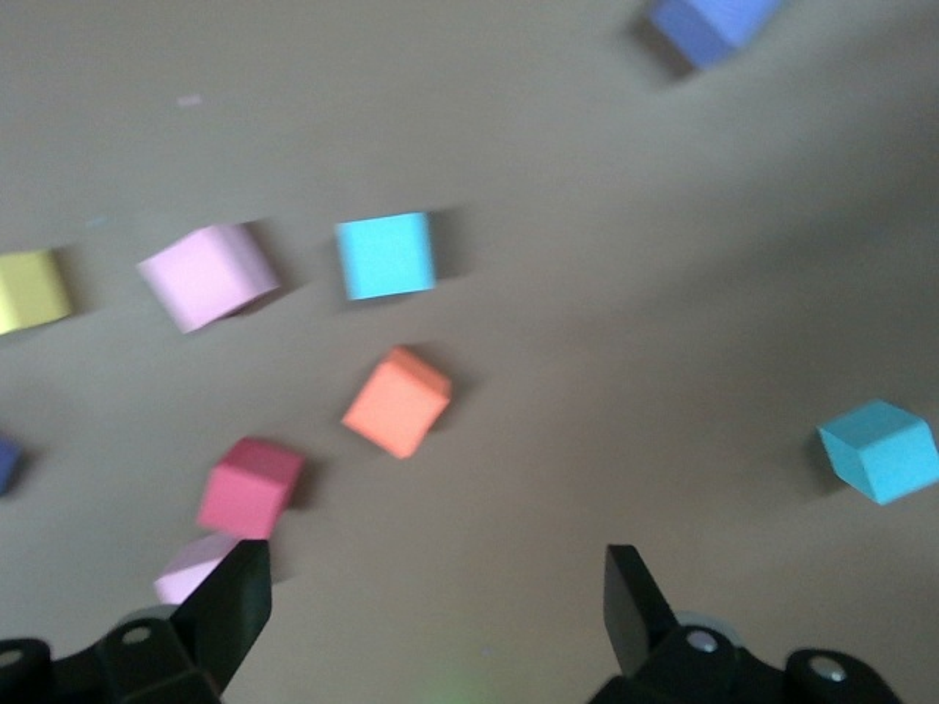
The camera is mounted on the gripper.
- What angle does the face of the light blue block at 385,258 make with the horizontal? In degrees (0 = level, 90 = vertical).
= 0°.
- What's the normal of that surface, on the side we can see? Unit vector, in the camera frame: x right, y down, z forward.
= x=0.02, y=0.23, z=-0.97
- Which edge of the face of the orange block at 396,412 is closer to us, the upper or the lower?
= Upper.
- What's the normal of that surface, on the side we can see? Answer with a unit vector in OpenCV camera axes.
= x=0.02, y=0.21, z=-0.98
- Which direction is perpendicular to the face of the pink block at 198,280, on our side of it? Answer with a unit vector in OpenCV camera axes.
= x=0.02, y=0.22, z=-0.98
